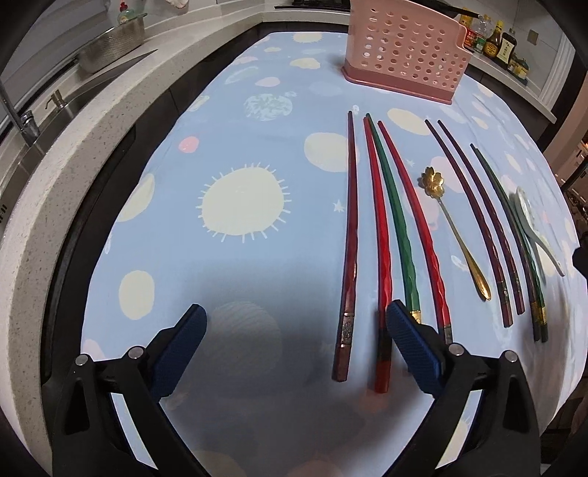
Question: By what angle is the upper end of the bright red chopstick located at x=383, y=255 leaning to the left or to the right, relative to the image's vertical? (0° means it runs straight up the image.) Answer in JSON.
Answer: {"direction": "left", "degrees": 3}

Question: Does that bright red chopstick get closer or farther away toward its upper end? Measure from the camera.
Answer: Farther away.

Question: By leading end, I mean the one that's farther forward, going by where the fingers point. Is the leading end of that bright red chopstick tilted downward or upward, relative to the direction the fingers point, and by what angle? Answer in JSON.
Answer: {"direction": "up", "degrees": 49}

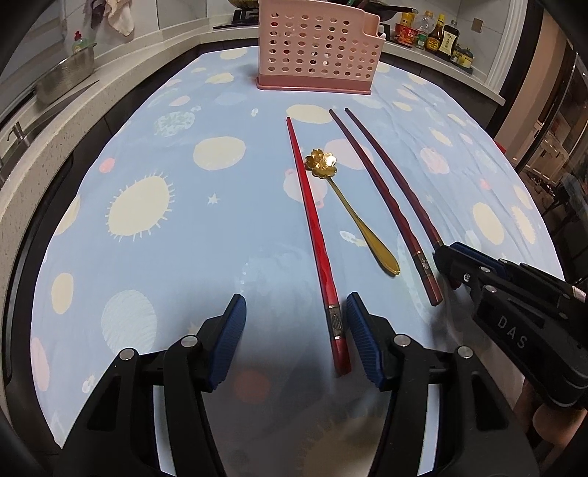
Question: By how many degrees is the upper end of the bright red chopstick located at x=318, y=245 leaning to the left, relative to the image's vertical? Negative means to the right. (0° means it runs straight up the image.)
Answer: 13

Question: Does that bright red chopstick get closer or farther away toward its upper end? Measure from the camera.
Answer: Farther away.

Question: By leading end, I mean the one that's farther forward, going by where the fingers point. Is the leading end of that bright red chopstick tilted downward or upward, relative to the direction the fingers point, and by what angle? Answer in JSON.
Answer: {"direction": "up", "degrees": 43}

